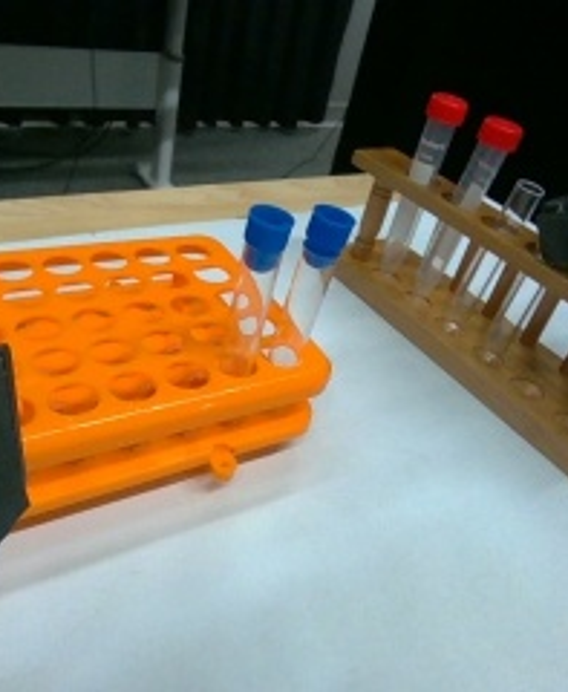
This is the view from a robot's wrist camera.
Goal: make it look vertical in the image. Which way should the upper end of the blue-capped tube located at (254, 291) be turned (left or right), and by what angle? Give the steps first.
Ends: upper (274, 206); lower (234, 375)
Result: Turn it left by 13°.
